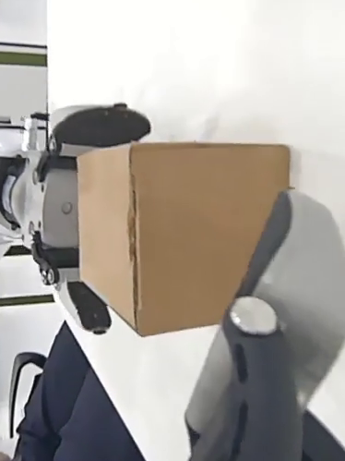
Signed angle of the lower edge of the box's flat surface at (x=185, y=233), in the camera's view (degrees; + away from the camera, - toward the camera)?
10
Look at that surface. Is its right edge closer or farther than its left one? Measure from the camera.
farther
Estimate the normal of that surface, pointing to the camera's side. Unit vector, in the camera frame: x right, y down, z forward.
[0.37, 0.15, -0.92]
